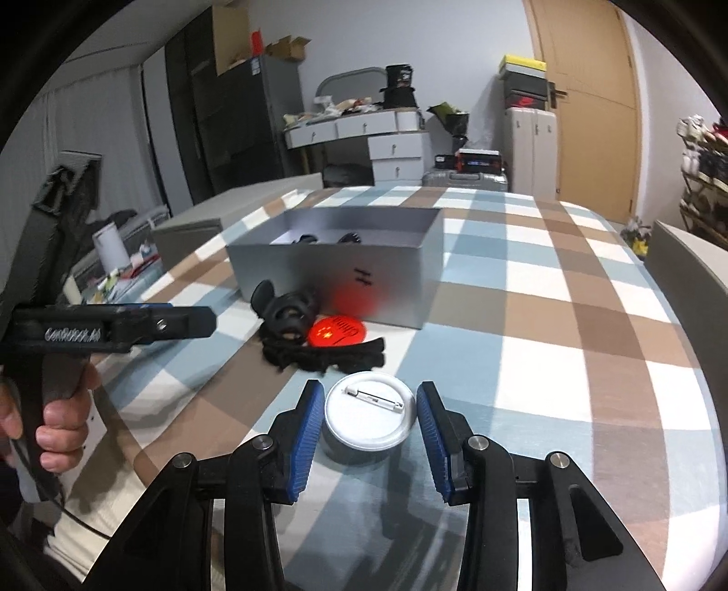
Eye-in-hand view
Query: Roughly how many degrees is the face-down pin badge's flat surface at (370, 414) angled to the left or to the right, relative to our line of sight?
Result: to the right by 1°
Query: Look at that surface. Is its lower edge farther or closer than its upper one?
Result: closer
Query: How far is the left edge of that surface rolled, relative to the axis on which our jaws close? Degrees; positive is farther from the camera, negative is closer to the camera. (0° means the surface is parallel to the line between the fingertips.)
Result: -1
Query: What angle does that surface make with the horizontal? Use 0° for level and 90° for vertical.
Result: 12°
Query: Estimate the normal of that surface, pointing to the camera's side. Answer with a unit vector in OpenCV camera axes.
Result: [-0.01, -0.75, -0.67]
